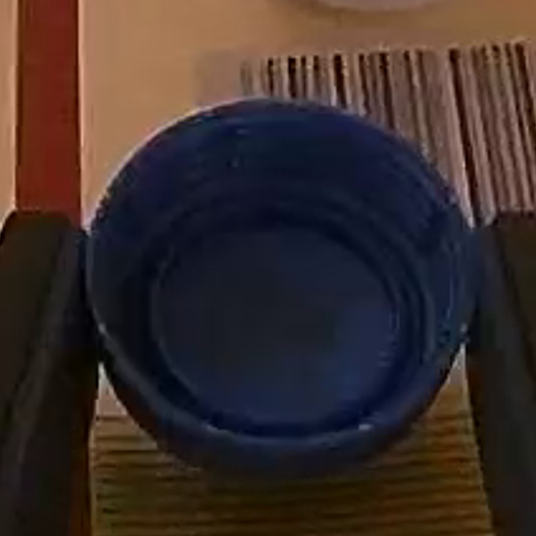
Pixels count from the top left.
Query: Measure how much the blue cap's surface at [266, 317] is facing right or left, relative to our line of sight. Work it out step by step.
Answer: Normal (right, down, forward): [0.01, -0.45, -0.90]
Result: 0°
